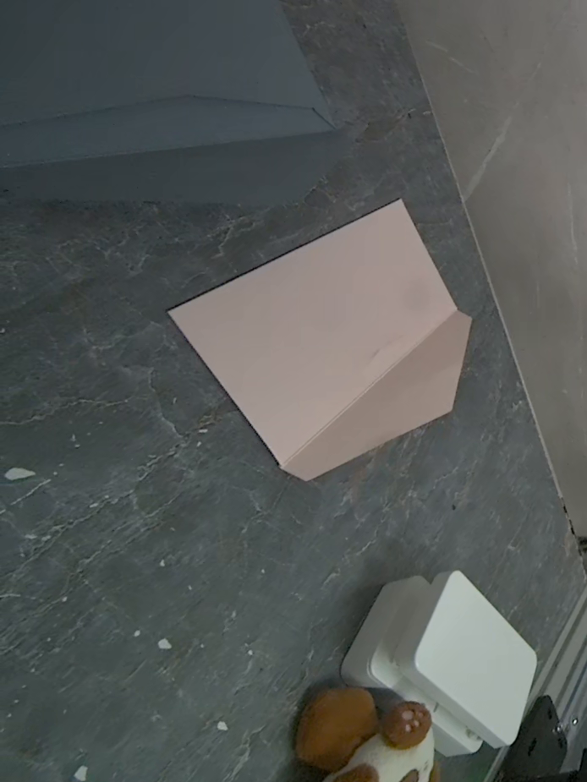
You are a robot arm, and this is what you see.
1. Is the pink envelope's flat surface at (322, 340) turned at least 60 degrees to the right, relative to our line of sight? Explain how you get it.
Normal (right, down, forward): [0.67, -0.19, -0.72]
Result: Nope.
